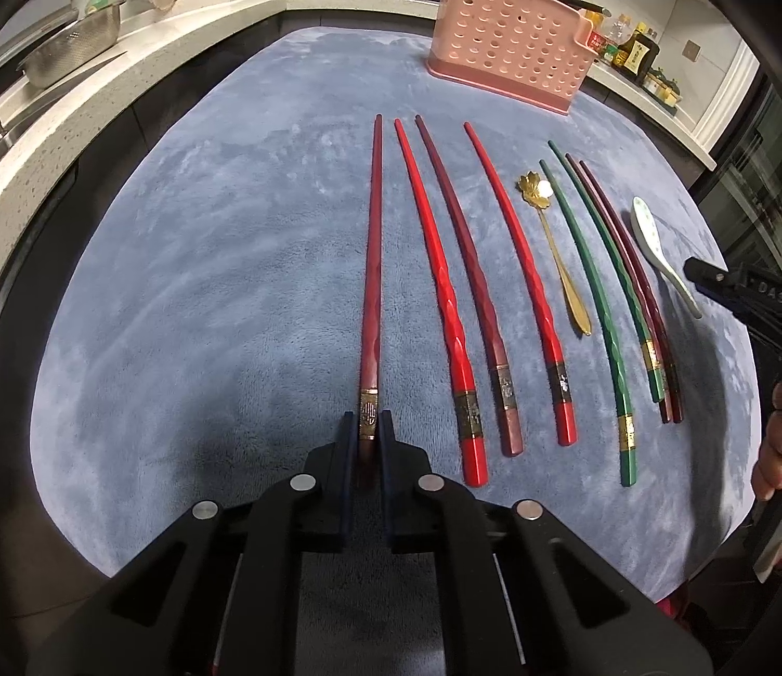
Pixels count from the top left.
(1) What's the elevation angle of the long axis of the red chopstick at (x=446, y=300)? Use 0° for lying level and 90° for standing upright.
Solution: 0 degrees
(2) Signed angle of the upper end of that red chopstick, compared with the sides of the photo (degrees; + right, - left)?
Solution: -12
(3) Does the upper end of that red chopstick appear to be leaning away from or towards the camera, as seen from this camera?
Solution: away from the camera
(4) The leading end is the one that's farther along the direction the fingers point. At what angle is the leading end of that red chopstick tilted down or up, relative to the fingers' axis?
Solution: up by 53 degrees
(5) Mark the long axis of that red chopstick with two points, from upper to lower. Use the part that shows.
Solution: (x=396, y=118) and (x=476, y=486)
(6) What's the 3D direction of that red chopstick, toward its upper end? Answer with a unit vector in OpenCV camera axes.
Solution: (-0.12, -0.93, 0.36)
